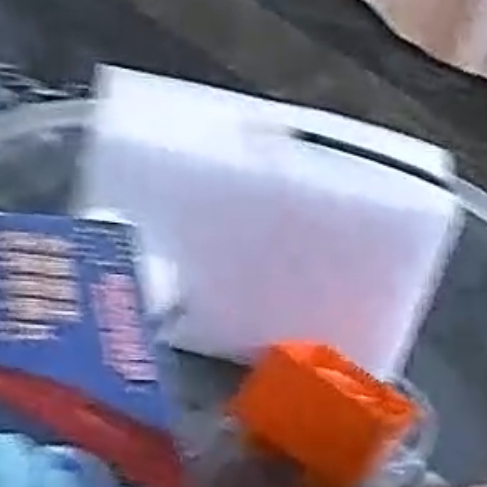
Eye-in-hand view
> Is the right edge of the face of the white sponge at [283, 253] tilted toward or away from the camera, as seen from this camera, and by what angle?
toward by 6°
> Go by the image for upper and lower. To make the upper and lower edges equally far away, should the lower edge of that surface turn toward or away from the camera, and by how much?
turn it toward the camera by 30°
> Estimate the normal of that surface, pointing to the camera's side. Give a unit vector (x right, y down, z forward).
[-0.12, 0.49, -0.87]
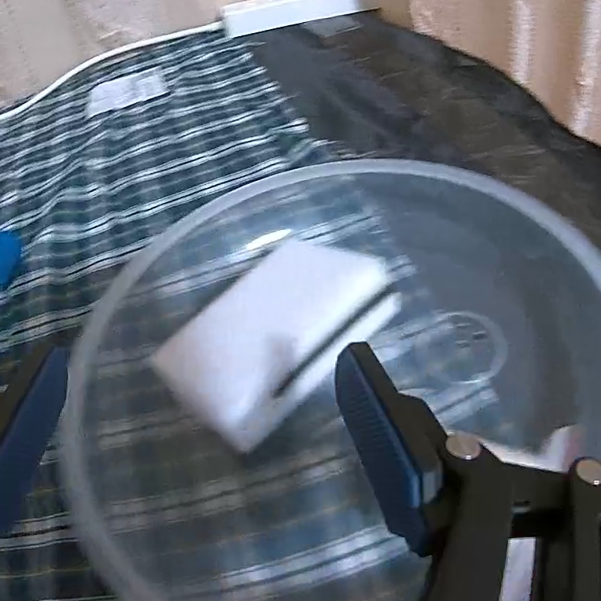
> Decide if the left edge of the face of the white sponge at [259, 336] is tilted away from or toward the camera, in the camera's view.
away
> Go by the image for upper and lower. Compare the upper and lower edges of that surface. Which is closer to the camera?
lower
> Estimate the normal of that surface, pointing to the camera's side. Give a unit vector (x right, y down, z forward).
[-0.18, -0.67, -0.72]
